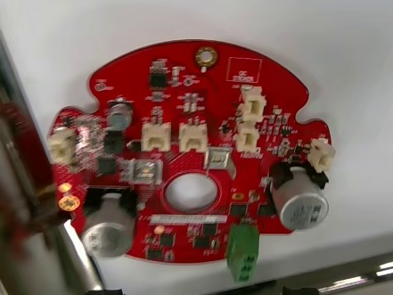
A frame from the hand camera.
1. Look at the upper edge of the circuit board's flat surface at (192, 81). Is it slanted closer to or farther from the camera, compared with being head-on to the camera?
closer
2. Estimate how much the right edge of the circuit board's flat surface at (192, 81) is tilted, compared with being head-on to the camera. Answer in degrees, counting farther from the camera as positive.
3
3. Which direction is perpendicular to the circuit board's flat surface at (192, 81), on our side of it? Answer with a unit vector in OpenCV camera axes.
[0.06, 0.54, -0.84]
